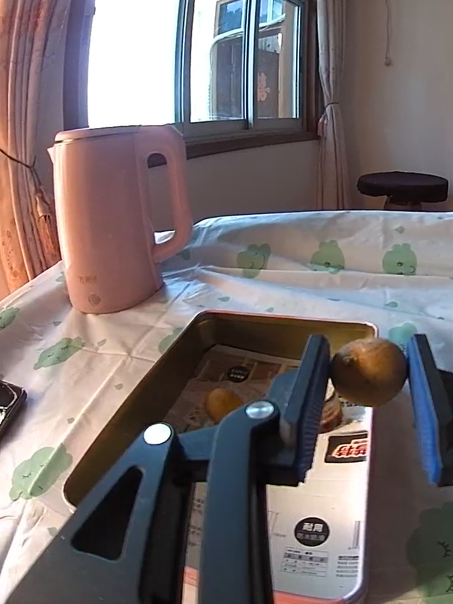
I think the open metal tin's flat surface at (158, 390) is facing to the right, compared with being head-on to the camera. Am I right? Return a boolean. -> True
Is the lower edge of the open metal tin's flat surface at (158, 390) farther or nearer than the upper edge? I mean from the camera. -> Farther
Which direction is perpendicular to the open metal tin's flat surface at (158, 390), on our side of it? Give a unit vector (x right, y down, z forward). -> (0.91, 0.14, -0.40)
